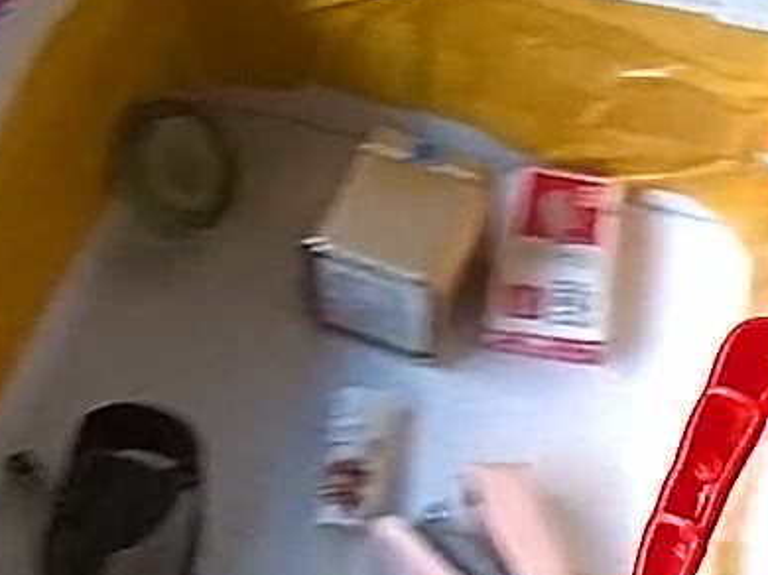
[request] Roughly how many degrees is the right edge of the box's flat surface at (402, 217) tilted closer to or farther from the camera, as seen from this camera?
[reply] 0°.
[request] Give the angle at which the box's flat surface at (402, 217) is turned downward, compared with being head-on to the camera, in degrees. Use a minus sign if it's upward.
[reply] -37
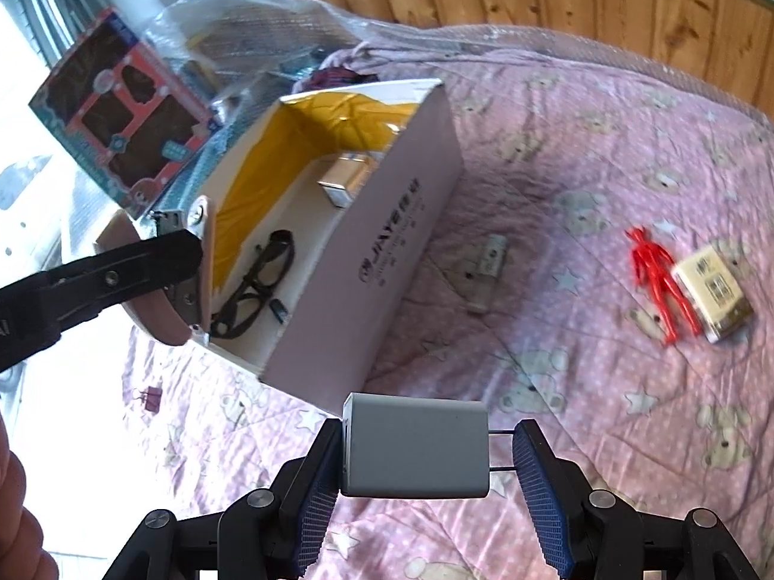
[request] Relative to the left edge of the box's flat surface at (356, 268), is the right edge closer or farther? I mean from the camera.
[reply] Farther.
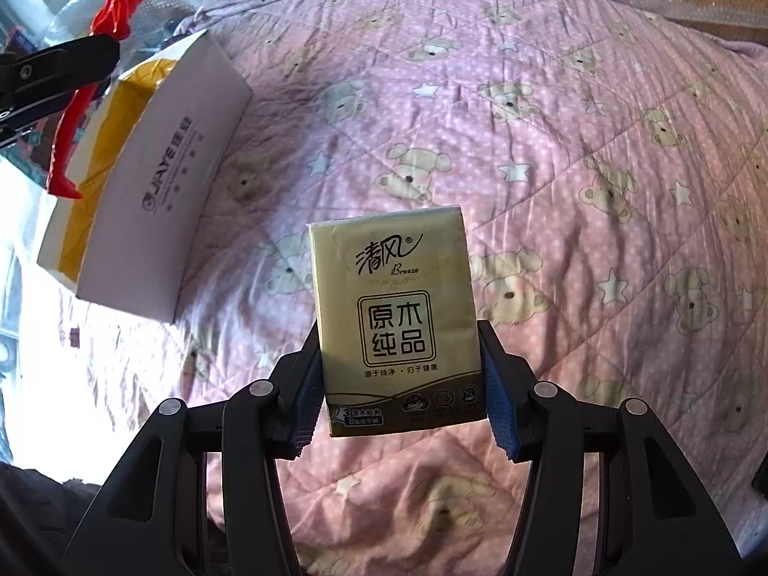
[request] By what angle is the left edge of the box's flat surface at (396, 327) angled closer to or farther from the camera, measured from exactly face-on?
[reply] Farther from the camera by 1°.
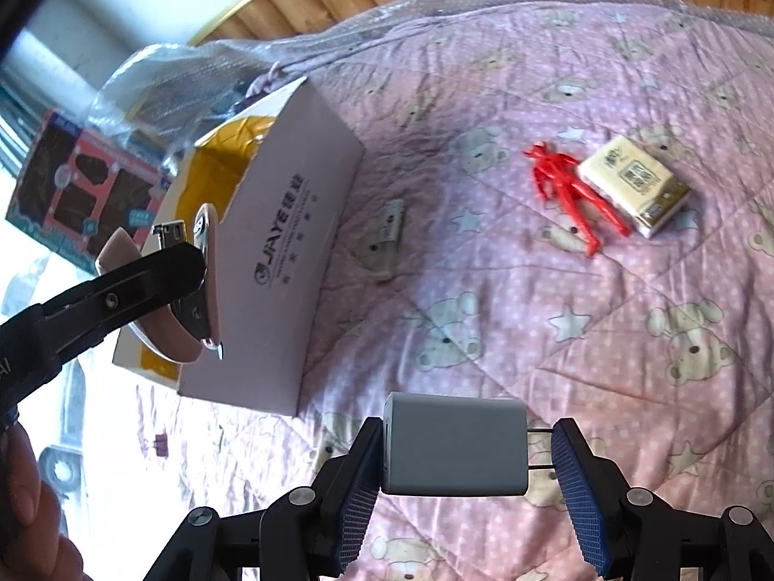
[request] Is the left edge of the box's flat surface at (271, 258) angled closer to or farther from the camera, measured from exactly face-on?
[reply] Closer to the camera.
